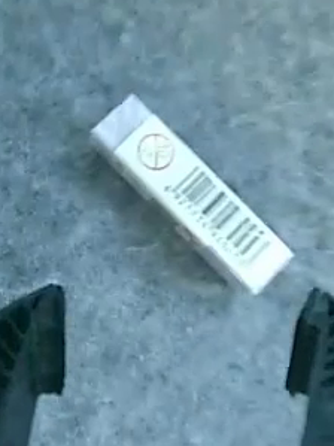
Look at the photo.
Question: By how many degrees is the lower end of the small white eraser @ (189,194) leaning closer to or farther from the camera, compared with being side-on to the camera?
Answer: 1° closer to the camera

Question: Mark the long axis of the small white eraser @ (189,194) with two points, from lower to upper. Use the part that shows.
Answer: (272,279) and (109,113)

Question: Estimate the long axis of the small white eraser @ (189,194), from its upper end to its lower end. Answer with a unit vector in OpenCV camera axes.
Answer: [0.70, 0.72, -0.02]

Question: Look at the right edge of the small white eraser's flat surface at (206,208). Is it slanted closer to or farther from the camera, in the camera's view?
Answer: farther from the camera

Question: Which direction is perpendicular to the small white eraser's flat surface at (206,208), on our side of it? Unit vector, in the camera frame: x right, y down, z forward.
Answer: [0.12, -0.13, -0.98]

